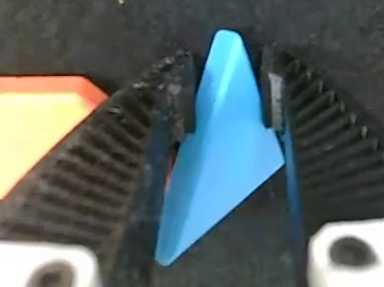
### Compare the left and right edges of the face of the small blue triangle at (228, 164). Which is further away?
right

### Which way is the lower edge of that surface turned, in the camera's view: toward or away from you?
away

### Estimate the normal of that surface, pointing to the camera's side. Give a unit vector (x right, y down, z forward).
[0.24, 0.57, -0.78]

